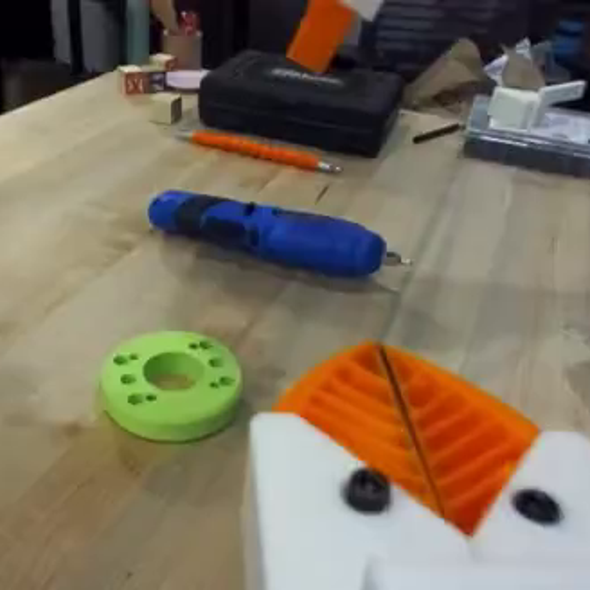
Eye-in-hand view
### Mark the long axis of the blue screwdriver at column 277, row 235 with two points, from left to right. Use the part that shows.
column 149, row 206 and column 408, row 264

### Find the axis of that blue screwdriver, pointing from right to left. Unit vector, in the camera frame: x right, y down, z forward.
x=-0.94, y=-0.24, z=0.22

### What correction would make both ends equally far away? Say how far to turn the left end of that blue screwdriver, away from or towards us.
turn it towards us by 16°

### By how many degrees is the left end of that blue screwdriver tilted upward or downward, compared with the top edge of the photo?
up by 13°

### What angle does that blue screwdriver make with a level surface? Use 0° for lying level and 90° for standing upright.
2°

